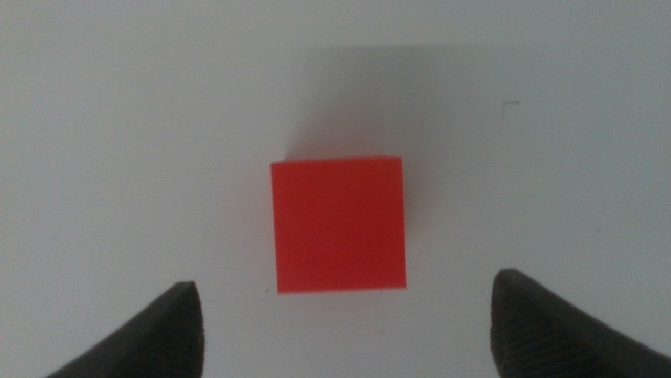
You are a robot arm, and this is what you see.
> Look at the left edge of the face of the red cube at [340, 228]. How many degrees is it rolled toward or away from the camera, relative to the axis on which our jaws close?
0 degrees
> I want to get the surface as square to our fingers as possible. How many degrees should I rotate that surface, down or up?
Turn it 20 degrees down
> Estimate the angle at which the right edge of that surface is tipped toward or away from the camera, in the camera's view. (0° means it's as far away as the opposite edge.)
0 degrees
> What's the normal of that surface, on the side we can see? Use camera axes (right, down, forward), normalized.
(-0.02, 0.03, -1.00)
